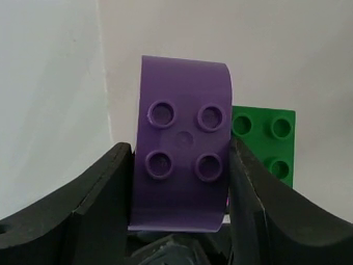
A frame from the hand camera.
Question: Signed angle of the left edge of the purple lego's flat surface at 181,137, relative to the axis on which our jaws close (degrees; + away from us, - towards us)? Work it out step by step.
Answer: Normal (right, down, forward): (-0.03, -0.23, -0.97)
Line between the fingertips: (1.00, -0.01, -0.05)
Result: -1

